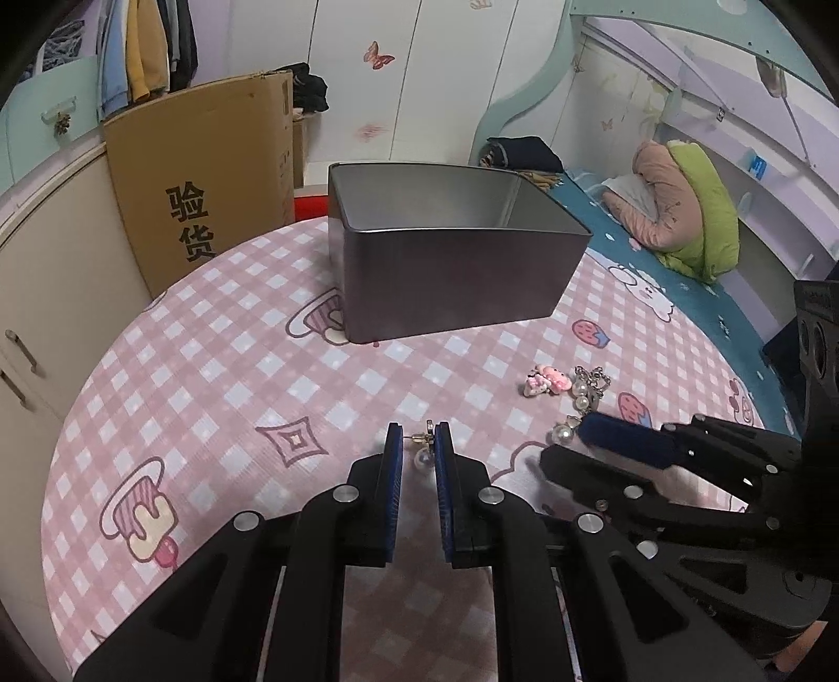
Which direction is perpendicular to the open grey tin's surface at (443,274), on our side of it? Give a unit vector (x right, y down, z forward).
(0.30, 0.74, -0.60)
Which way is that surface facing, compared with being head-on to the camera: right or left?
right
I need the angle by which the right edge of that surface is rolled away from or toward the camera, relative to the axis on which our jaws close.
away by 18°
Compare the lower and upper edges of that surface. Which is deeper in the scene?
lower
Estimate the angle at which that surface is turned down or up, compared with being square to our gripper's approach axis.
down by 37°
